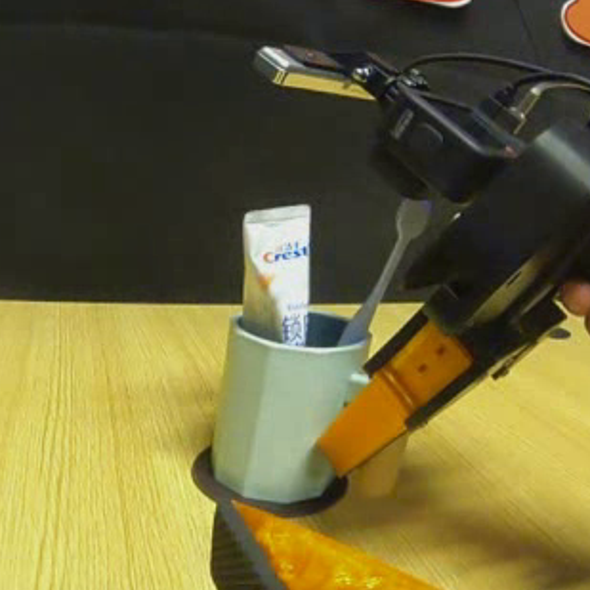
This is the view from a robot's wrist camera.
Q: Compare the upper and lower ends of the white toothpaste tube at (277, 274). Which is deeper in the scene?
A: The lower end
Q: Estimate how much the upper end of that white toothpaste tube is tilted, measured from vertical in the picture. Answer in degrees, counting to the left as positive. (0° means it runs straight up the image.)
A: -1
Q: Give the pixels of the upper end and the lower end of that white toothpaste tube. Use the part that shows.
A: (276, 205) and (274, 344)
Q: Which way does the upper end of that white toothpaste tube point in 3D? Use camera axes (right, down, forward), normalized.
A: [0.02, -0.95, -0.31]
